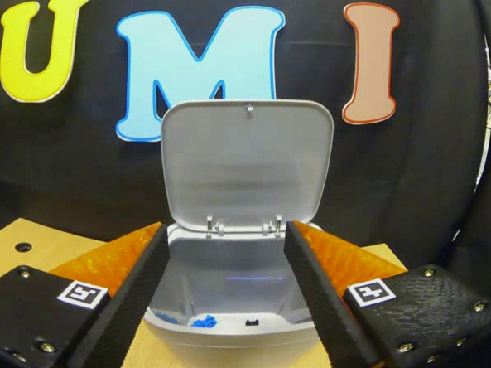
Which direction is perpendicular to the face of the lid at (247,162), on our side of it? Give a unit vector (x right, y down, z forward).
[0.07, 0.54, -0.84]
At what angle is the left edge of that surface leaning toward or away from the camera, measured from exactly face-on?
5° toward
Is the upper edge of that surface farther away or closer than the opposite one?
closer
